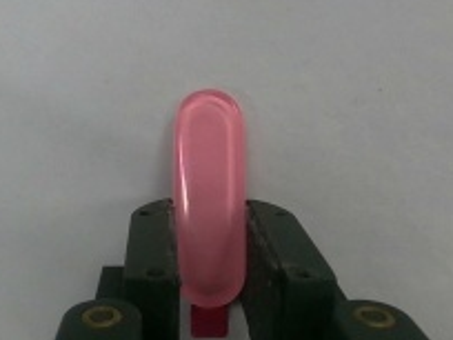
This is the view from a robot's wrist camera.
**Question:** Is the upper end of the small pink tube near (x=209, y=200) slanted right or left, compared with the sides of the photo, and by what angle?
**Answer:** 2° left

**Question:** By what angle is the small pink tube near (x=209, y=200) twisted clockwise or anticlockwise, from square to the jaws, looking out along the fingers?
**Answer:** 3° anticlockwise

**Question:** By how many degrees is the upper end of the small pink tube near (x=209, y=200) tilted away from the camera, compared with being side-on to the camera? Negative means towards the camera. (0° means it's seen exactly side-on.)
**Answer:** -6

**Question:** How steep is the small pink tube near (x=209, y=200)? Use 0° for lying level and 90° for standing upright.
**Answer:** 1°

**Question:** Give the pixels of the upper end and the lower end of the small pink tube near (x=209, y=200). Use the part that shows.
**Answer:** (x=206, y=90) and (x=212, y=309)

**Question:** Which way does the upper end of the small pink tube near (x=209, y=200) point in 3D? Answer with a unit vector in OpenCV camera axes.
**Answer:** x=-0.03, y=-1.00, z=-0.04

